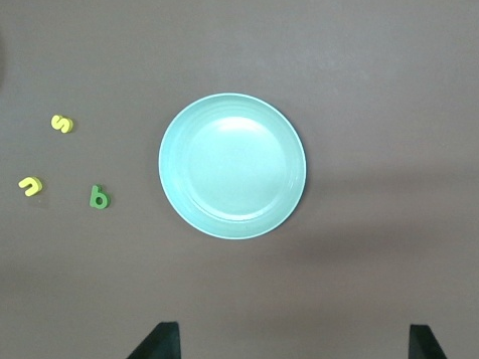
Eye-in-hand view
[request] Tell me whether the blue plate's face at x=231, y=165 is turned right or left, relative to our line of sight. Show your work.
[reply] Normal (right, down, forward): [-0.23, 0.15, -0.96]
Result: left
